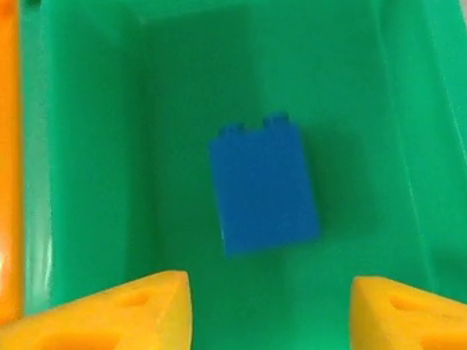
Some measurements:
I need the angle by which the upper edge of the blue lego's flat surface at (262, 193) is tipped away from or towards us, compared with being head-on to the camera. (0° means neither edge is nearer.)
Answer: 1 degree away from us
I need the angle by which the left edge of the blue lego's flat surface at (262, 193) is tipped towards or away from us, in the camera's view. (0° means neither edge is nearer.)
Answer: 7 degrees away from us
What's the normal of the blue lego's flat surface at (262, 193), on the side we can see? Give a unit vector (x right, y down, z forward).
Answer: x=-0.18, y=-0.06, z=-0.98
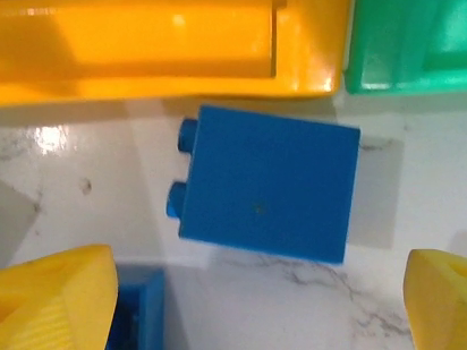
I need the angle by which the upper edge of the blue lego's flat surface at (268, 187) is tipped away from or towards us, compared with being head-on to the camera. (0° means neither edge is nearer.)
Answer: 4 degrees towards us
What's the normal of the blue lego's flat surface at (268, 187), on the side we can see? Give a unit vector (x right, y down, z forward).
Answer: x=-0.09, y=0.04, z=-0.99
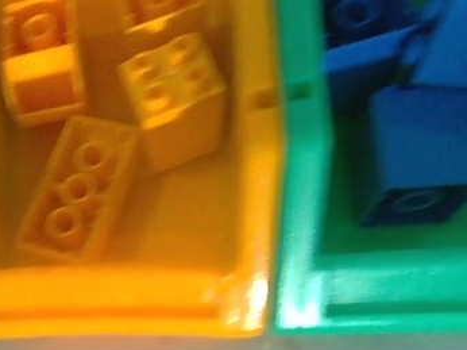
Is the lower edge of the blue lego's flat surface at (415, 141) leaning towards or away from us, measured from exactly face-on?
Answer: towards us
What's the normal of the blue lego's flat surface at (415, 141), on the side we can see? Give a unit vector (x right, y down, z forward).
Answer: x=0.04, y=-0.50, z=-0.87
